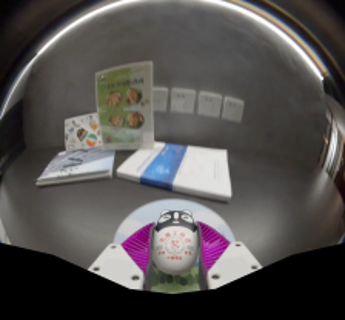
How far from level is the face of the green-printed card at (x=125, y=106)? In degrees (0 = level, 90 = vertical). 90 deg
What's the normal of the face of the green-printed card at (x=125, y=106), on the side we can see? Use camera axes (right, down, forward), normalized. [-0.03, 0.46, -0.88]
